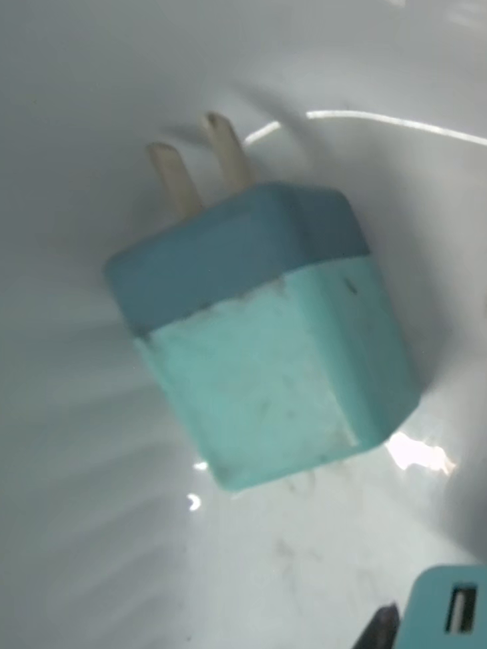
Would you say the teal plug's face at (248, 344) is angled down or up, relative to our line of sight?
down
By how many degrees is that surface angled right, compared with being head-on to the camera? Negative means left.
-29
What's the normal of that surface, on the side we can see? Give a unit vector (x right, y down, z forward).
x=-0.48, y=0.24, z=-0.84
